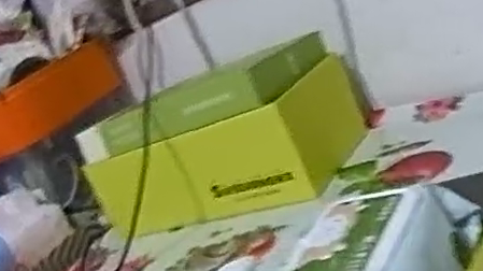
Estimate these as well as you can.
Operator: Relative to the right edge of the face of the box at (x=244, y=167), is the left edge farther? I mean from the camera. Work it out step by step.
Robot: Normal (right, down, forward): (-0.44, 0.44, -0.78)
Result: Yep
